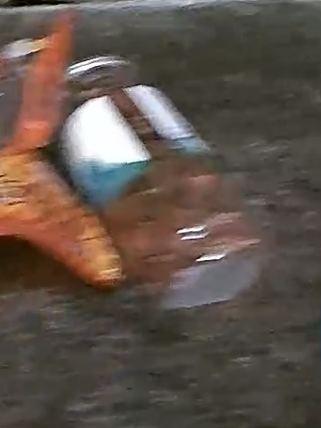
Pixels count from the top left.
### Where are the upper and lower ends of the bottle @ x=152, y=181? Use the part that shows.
x=79, y=60 and x=224, y=302

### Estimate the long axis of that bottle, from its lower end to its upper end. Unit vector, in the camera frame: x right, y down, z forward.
(-0.43, -0.74, 0.52)

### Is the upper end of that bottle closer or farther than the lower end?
farther

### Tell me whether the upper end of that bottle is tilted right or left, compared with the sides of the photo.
left

